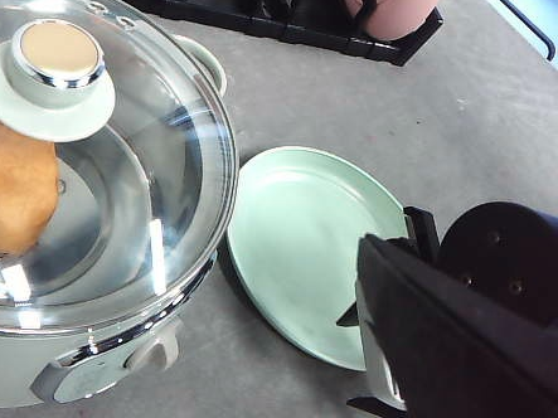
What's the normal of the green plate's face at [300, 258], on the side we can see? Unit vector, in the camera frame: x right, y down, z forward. [0.47, -0.49, -0.73]
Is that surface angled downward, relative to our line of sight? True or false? false
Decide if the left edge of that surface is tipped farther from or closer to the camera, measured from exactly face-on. closer to the camera
